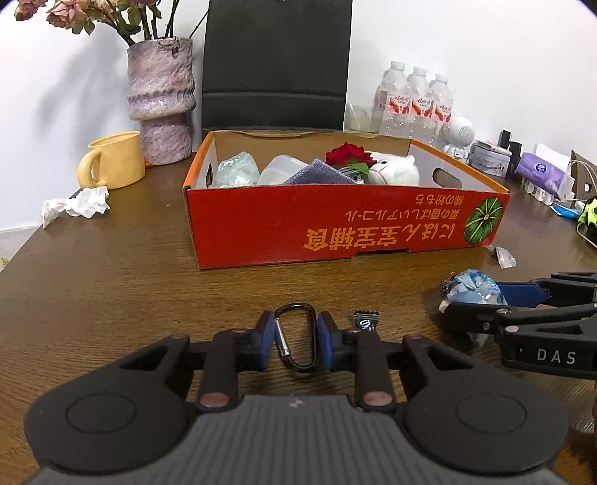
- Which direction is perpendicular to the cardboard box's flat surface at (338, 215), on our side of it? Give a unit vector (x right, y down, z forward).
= [0.20, 0.59, -0.78]
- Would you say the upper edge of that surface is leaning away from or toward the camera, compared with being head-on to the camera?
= Toward.
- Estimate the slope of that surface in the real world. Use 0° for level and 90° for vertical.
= 86°.
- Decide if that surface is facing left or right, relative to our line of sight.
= Right.
